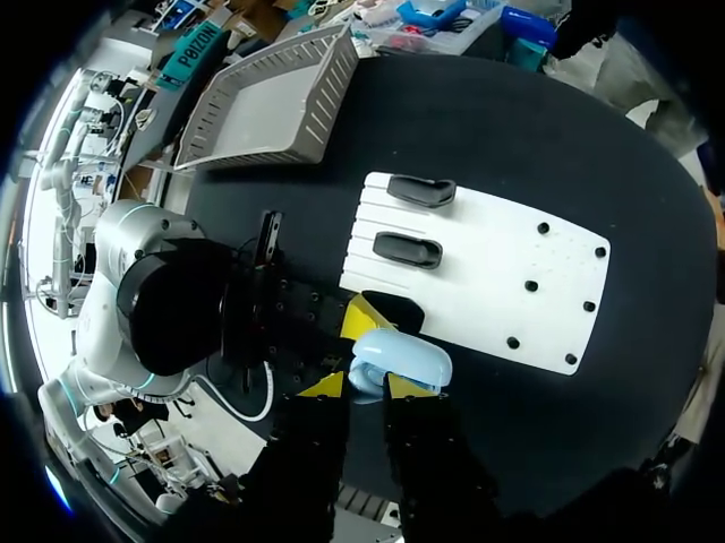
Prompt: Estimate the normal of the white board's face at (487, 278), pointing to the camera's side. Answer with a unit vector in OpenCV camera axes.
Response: x=-0.37, y=0.01, z=-0.93

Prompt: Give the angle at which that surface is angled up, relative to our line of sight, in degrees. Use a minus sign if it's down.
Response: -2

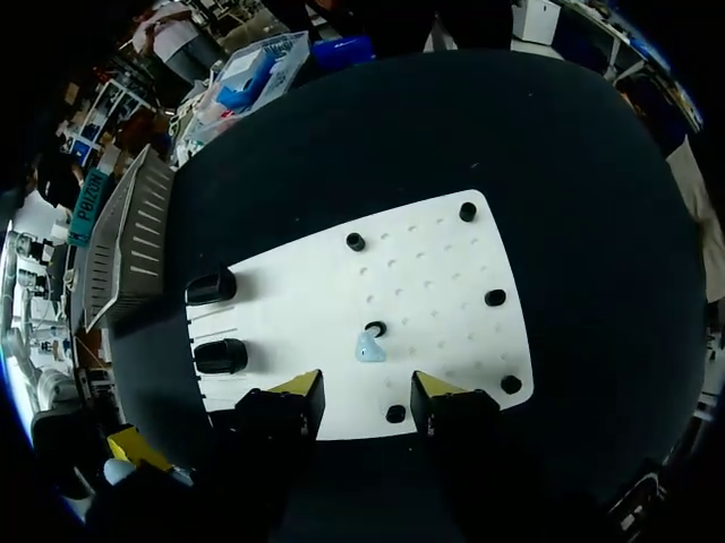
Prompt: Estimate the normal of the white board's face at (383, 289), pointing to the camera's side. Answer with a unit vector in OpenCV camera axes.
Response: x=-0.25, y=-0.17, z=-0.95

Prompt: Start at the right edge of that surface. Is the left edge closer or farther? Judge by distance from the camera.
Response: Farther

